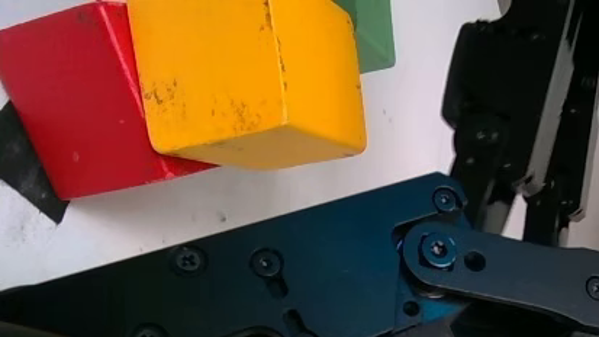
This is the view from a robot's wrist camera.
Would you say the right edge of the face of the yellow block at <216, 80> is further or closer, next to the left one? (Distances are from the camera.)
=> closer
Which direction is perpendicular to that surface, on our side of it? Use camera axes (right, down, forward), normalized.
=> [-0.56, -0.05, -0.83]
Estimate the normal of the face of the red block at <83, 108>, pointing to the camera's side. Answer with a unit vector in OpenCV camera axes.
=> [-0.51, 0.16, -0.85]
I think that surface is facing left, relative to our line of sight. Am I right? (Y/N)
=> Y
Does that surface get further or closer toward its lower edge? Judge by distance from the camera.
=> further
